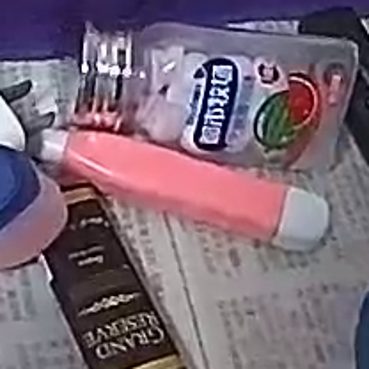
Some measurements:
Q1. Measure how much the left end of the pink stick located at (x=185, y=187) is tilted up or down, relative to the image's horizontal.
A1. Up by 17°

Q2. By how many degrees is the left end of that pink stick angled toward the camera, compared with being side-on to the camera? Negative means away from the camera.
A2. 3

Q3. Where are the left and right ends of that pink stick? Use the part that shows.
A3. (x=44, y=142) and (x=327, y=230)

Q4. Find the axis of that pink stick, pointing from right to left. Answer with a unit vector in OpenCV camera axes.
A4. (-0.95, -0.30, -0.05)

